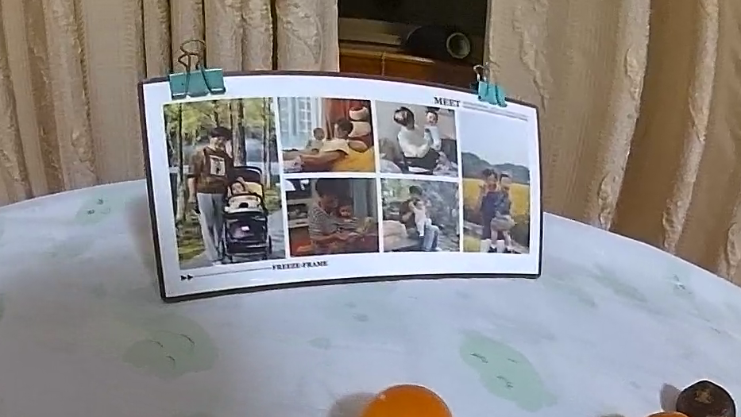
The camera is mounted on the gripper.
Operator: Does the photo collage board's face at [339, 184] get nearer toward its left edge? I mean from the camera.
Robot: yes
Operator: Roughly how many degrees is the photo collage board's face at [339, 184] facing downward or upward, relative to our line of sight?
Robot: up by 3 degrees
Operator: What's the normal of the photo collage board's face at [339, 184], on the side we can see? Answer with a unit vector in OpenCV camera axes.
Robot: [0.41, 0.01, -0.91]
